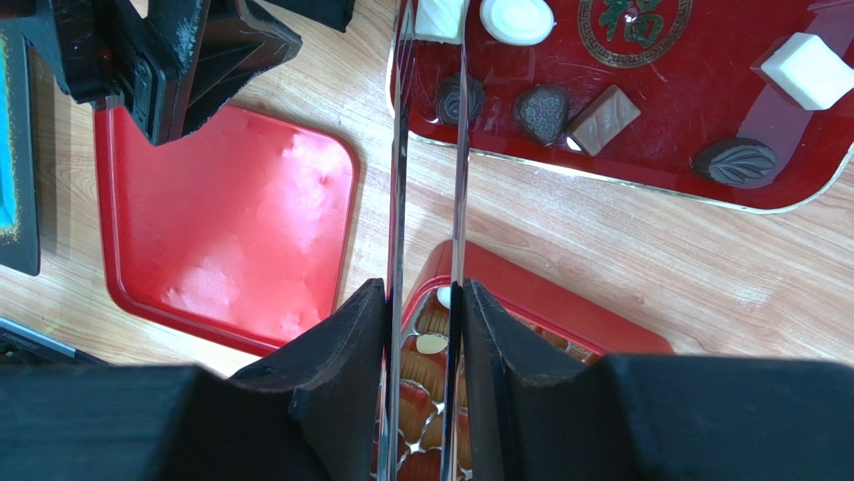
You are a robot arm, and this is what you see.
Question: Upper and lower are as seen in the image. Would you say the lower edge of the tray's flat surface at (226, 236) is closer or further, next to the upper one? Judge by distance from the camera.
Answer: further

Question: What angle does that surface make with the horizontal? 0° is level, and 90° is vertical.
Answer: 0°

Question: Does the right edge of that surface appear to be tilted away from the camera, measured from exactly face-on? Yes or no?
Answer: no

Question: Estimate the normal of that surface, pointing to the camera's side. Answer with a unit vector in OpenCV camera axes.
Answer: x=-0.16, y=0.37, z=-0.91

